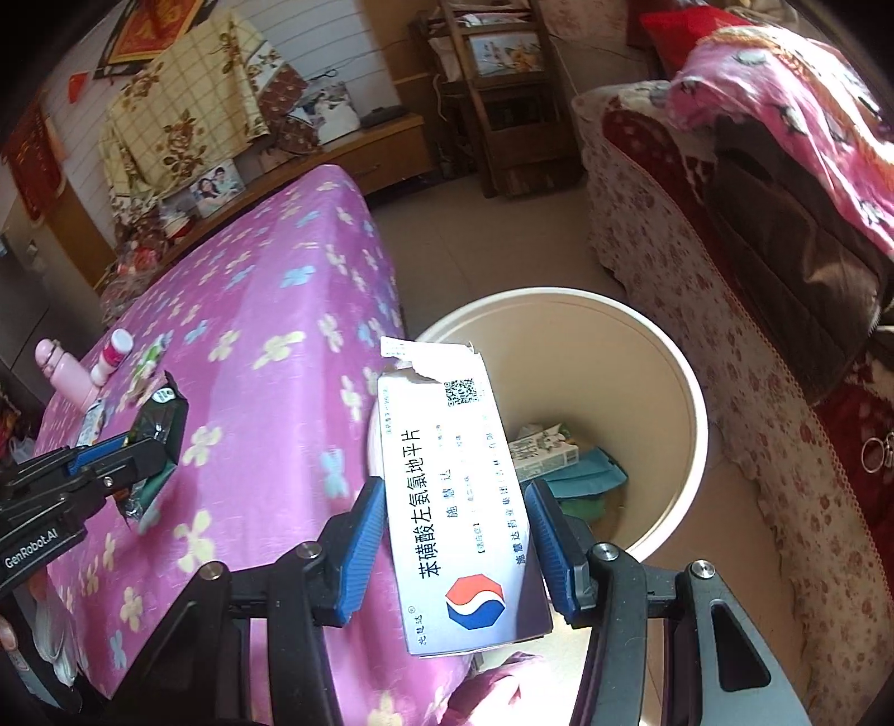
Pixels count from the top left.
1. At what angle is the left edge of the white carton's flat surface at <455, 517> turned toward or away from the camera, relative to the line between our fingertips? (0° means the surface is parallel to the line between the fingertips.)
2 degrees away from the camera
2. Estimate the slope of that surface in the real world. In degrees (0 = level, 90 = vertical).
11 degrees
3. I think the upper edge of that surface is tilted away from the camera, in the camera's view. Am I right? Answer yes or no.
yes
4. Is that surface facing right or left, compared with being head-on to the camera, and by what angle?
2 degrees left
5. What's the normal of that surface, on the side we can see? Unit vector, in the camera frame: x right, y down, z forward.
x=-0.05, y=-0.67, z=-0.74
